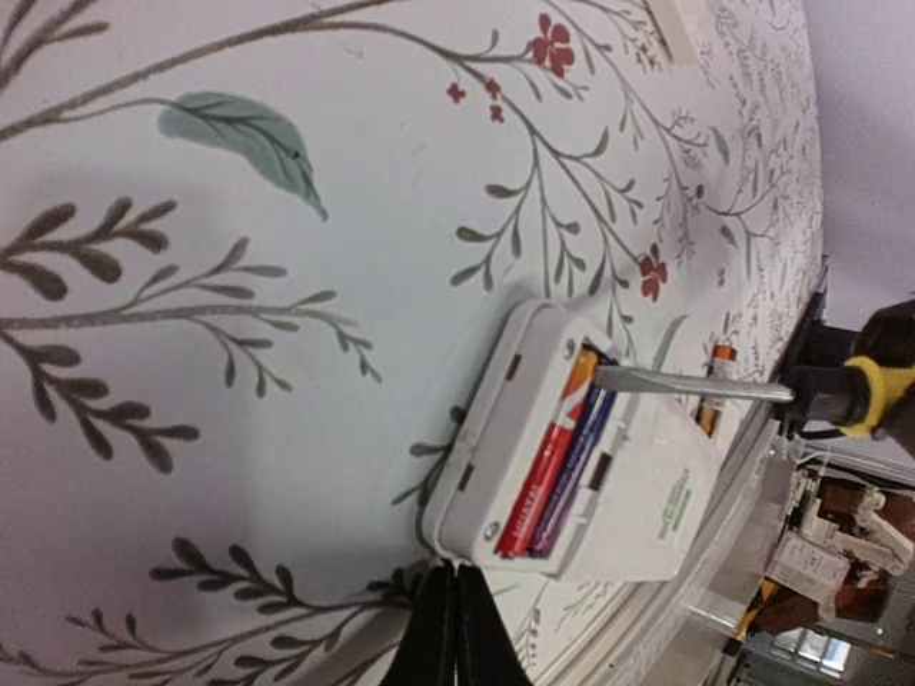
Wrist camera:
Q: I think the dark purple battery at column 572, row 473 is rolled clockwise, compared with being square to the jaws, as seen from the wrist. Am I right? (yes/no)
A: yes
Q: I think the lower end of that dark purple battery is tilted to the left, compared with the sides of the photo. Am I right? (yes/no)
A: yes
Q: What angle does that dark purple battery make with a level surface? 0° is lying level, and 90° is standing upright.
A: 0 degrees
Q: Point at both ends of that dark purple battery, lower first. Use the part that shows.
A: column 536, row 557 and column 603, row 388
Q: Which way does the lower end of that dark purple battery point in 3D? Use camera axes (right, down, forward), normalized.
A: (-0.38, 0.91, -0.15)
